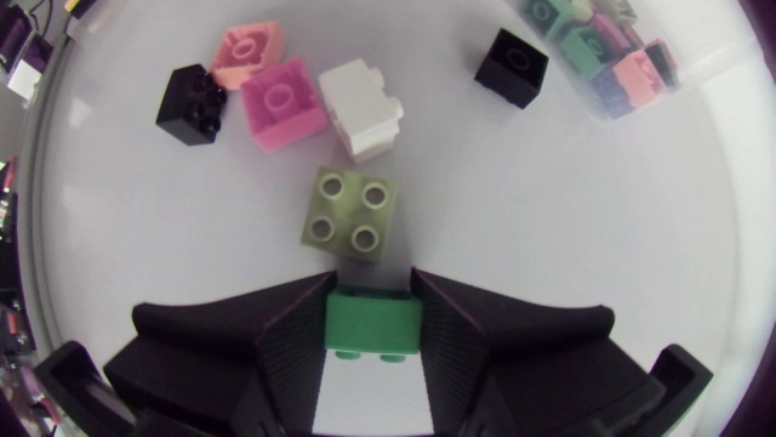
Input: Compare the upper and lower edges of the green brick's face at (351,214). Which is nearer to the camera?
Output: Lower
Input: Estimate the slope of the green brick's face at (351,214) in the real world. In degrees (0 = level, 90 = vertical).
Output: 2 deg
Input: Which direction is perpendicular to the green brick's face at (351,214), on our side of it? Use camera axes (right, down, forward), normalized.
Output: x=0.06, y=-0.15, z=-0.99
